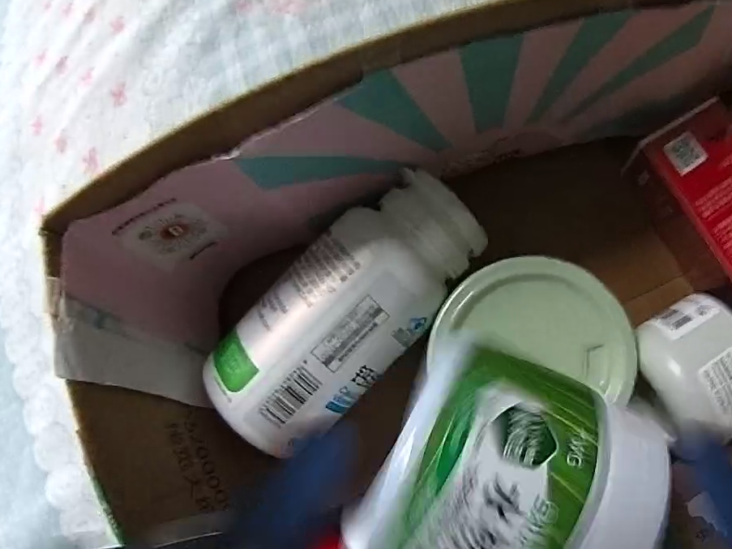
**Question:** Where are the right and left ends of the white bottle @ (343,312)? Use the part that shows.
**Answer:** (462,203) and (231,426)

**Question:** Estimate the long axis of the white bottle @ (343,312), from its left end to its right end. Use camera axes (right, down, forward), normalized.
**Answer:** (0.74, -0.68, 0.02)

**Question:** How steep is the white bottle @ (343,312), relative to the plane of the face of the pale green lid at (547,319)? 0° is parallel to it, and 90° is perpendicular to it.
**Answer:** 2 degrees

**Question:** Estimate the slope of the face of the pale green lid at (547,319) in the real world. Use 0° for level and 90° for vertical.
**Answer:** 1 degree

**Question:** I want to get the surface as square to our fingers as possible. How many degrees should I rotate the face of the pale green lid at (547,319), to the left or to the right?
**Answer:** turn it 6 degrees left

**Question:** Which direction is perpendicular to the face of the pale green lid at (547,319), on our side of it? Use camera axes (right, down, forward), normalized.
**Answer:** (-0.17, -0.16, -0.97)

